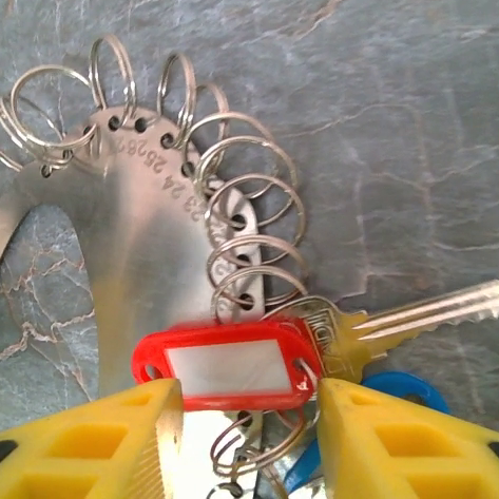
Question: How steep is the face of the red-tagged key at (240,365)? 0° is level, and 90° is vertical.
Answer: 10 degrees

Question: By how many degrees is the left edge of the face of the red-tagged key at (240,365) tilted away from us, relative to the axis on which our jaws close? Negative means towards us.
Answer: 17

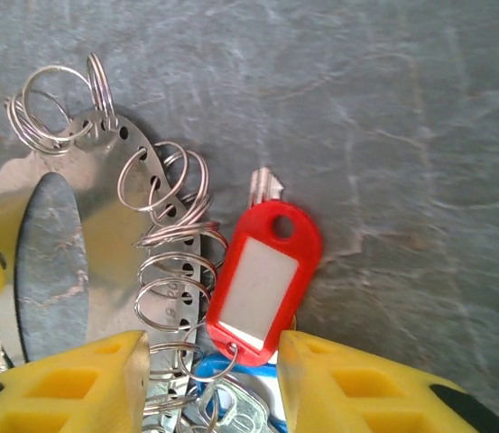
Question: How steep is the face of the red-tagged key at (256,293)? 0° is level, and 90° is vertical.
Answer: 6 degrees

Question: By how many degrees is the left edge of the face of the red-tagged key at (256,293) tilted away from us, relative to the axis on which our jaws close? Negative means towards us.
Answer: 27

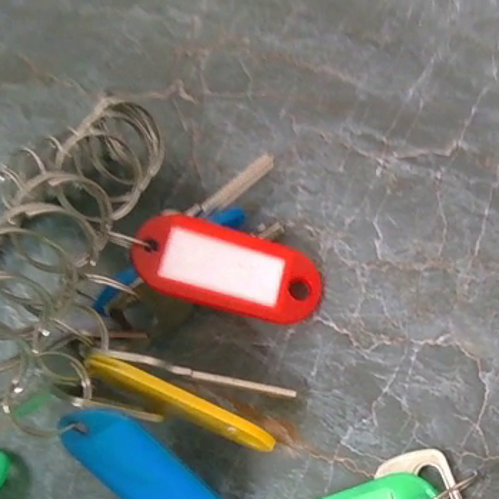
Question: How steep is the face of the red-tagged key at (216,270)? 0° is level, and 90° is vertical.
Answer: 29 degrees

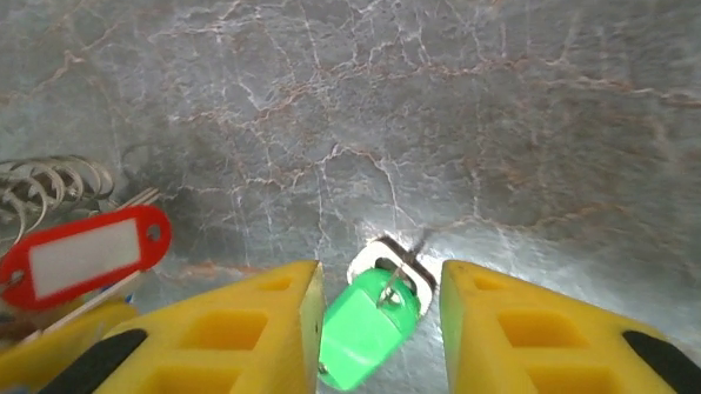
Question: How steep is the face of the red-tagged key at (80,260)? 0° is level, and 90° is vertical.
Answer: 79 degrees

